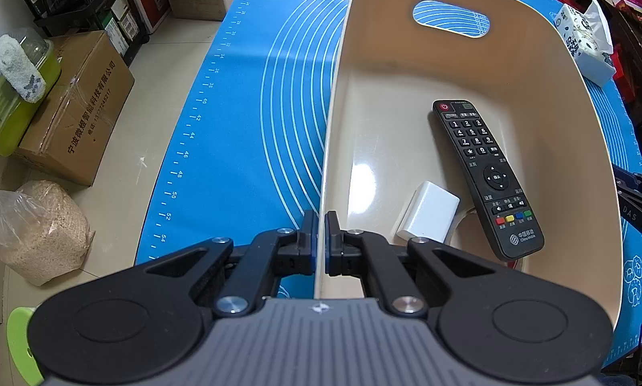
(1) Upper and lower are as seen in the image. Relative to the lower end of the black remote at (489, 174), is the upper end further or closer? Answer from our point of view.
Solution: further
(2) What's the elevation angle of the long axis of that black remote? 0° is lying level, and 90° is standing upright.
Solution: 13 degrees
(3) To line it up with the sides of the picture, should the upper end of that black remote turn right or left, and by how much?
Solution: turn it right by 24 degrees
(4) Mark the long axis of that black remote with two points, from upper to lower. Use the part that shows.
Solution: (447, 93) and (522, 258)
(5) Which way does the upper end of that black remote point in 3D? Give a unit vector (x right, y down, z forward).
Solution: [-0.10, -0.86, 0.51]
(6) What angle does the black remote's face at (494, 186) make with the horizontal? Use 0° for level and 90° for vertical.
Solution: 14 degrees
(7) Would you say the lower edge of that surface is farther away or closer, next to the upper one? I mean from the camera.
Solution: closer
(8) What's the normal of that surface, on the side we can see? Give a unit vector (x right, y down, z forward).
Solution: [-0.01, -0.51, -0.86]
